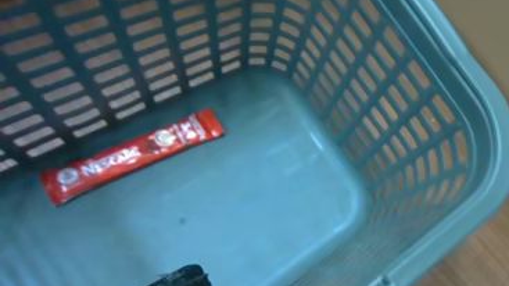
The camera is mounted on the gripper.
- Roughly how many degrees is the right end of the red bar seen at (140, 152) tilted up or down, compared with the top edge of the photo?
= 22 deg up
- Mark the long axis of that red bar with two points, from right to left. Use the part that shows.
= (219, 120) and (45, 191)
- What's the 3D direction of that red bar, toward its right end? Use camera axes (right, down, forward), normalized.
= [0.88, -0.43, 0.22]
